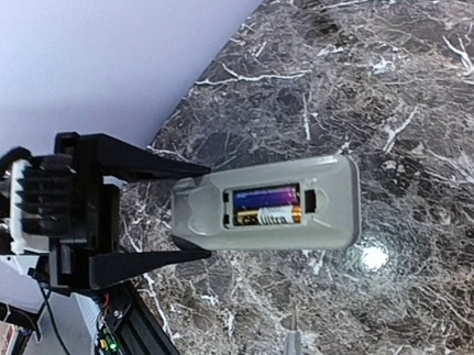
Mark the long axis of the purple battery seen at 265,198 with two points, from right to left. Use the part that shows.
298,194 and 233,202
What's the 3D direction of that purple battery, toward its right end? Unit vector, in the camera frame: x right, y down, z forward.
(0.78, -0.13, -0.61)
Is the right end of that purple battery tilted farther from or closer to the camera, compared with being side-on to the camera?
Closer
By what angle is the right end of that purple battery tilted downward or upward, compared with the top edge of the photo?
7 degrees up
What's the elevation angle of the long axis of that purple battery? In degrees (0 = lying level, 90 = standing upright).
2 degrees
